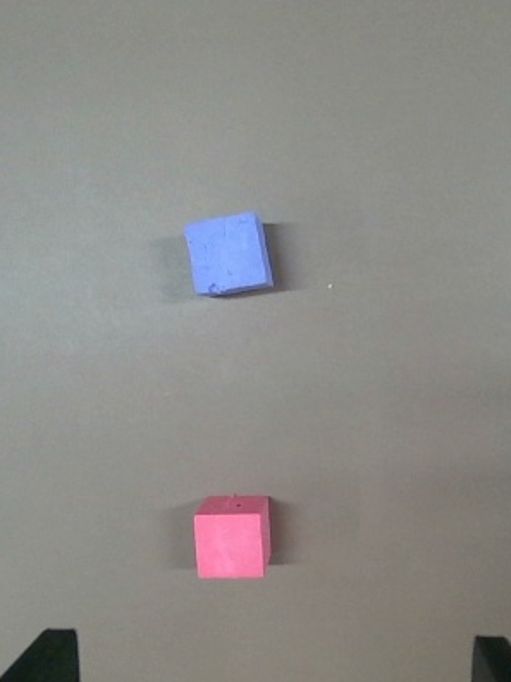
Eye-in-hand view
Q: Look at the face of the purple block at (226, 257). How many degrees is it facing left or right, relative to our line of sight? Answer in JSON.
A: {"direction": "left", "degrees": 10}
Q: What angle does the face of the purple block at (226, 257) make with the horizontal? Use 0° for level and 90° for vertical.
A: 1°
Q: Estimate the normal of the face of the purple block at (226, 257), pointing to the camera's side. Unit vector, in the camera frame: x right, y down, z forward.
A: [-0.14, 0.02, -0.99]
